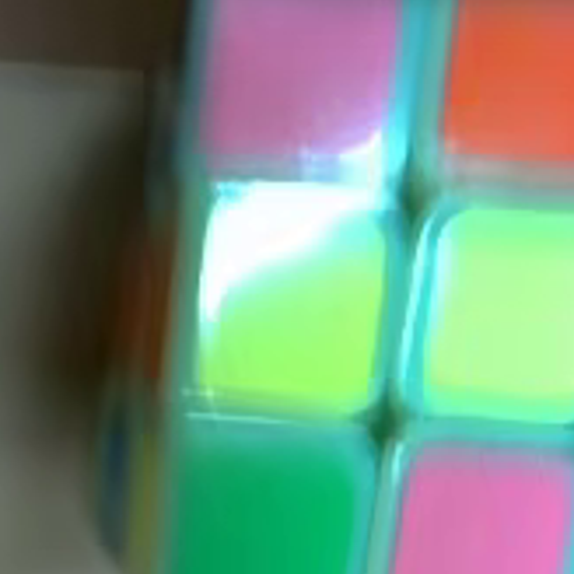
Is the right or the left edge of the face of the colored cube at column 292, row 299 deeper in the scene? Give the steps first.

Normal (right, down, forward): x=0.23, y=-0.06, z=-0.97
Result: The right edge

